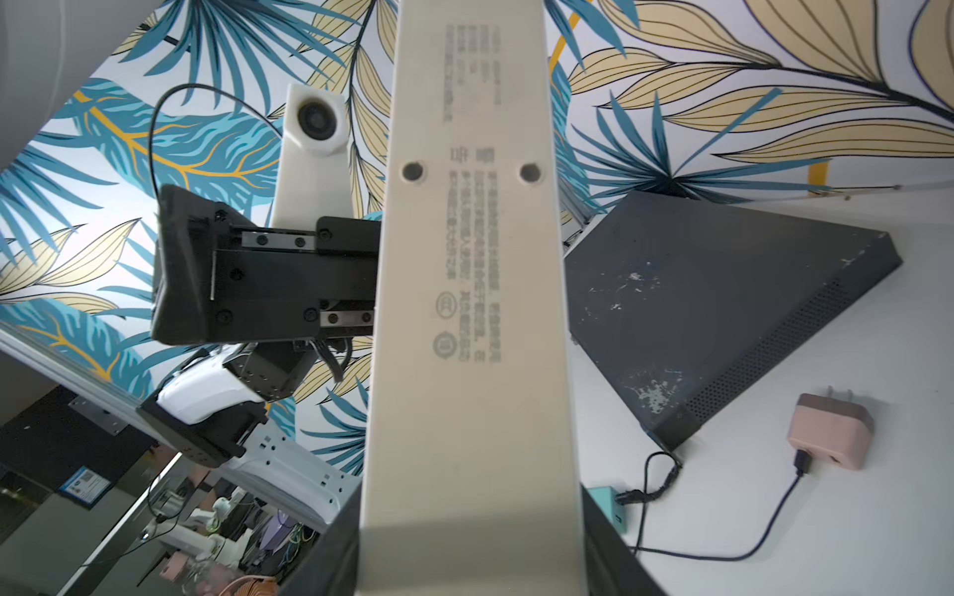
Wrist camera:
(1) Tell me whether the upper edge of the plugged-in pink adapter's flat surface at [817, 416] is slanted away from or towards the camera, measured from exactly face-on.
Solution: away
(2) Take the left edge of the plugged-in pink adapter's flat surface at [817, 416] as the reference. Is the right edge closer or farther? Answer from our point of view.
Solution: closer
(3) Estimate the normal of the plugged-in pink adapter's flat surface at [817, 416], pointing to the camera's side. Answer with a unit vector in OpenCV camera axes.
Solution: (-0.73, -0.57, -0.37)
